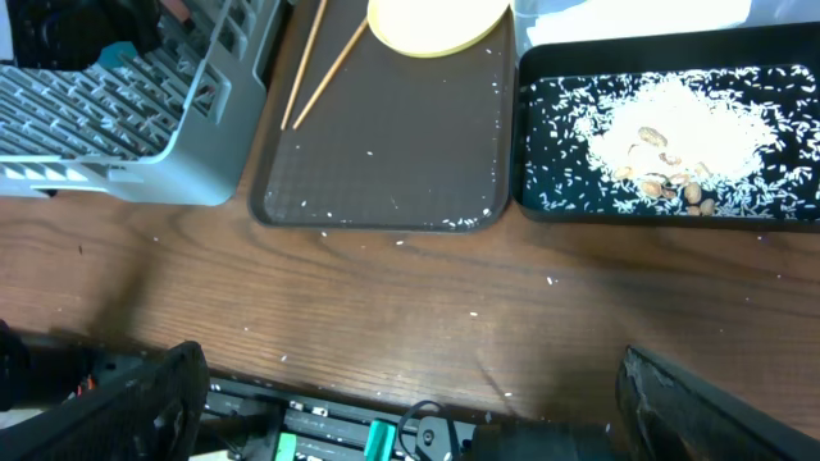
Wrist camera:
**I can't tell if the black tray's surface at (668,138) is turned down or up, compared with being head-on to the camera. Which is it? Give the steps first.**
Normal (right, down, forward): x=-0.28, y=-0.36, z=-0.89
Result: Up

